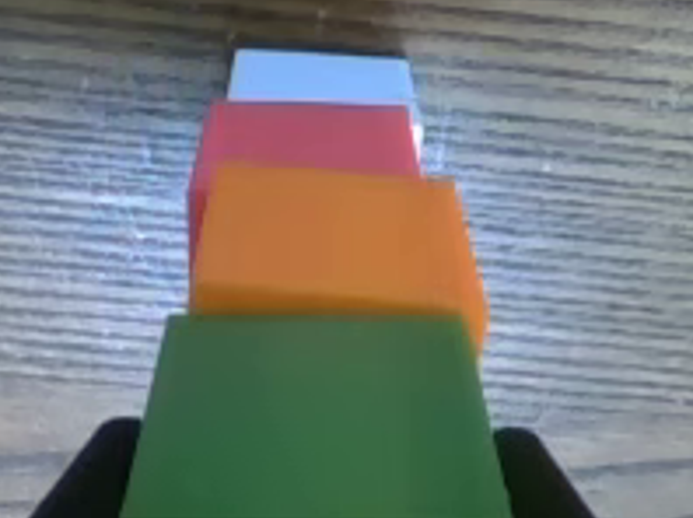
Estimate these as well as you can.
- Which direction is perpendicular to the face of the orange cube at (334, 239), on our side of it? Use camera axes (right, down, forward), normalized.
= [0.05, -0.79, -0.61]
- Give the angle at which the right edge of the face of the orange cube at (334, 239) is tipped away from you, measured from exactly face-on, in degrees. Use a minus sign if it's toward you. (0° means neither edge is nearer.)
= 4
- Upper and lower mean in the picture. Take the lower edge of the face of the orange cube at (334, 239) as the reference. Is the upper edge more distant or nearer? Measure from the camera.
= more distant
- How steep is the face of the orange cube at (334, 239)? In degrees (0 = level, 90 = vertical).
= 81 degrees
